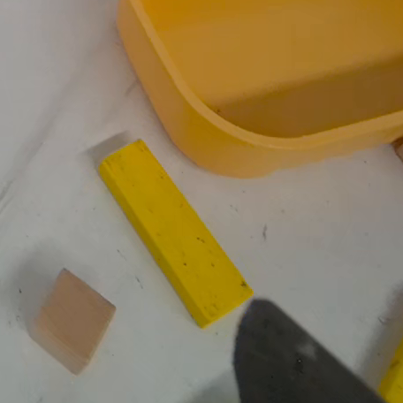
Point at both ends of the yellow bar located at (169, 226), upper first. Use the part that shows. (117, 149) and (227, 313)
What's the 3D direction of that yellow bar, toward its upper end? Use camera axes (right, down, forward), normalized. x=-0.57, y=-0.81, z=0.13
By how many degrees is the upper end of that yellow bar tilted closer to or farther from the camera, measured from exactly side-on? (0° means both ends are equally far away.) farther from the camera by 7°
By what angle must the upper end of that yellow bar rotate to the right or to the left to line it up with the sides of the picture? turn it to the right by 34°
